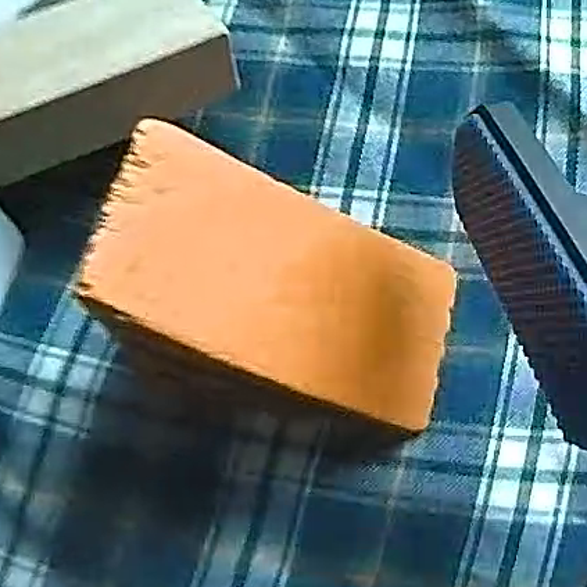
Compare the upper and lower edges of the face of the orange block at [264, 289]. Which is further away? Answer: the upper edge
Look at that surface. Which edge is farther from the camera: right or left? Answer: the right edge
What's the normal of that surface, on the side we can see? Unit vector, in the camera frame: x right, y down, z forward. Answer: (0.48, -0.15, -0.86)
